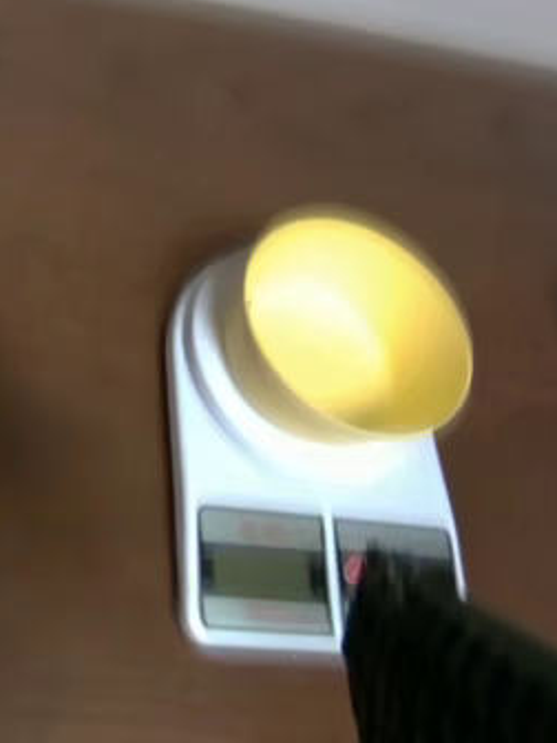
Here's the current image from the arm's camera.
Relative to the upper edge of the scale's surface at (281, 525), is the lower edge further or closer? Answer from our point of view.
Closer
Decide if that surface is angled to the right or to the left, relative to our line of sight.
Right
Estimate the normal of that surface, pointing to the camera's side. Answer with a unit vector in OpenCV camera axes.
x=0.51, y=-0.30, z=-0.80
